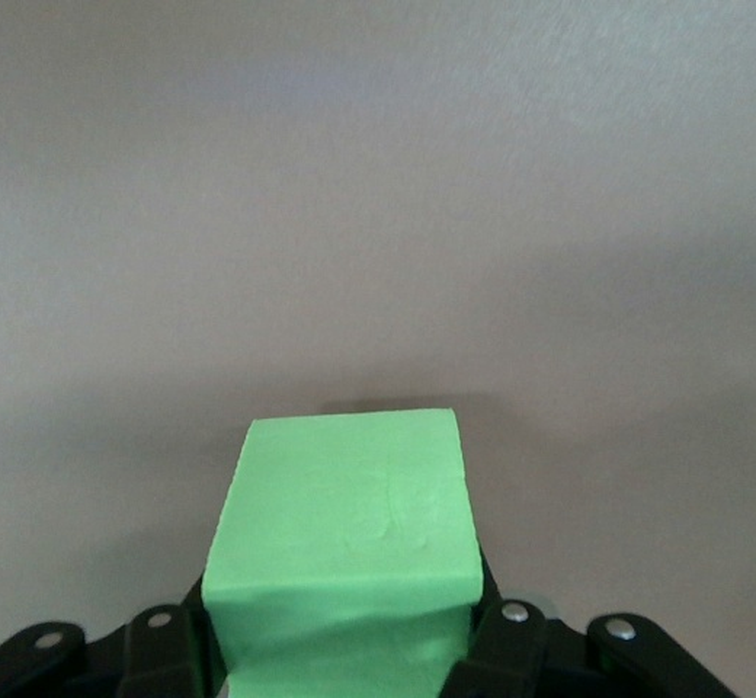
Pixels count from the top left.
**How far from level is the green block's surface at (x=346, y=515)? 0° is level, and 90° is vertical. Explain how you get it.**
Normal (right, down, forward): x=-0.04, y=-0.89, z=-0.44
Up: x=-0.03, y=0.22, z=-0.98
Result: 76 degrees

